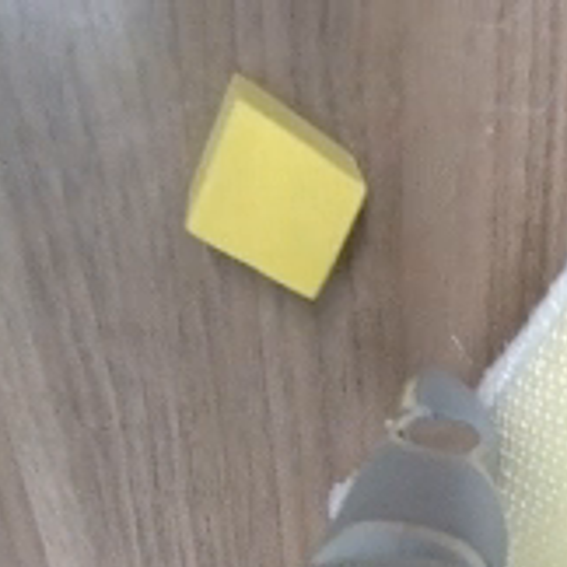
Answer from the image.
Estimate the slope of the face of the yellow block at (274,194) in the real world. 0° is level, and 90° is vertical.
4 degrees
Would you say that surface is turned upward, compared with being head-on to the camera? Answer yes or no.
no
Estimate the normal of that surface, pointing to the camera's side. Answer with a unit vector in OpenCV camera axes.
x=-0.04, y=0.30, z=-0.95
